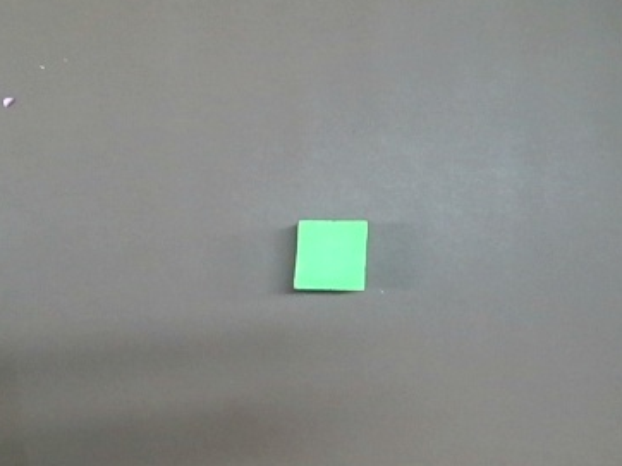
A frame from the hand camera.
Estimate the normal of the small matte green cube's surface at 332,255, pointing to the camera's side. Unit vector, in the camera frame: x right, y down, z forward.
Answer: x=-0.04, y=-0.02, z=-1.00
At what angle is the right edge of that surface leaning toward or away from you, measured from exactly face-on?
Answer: 0°
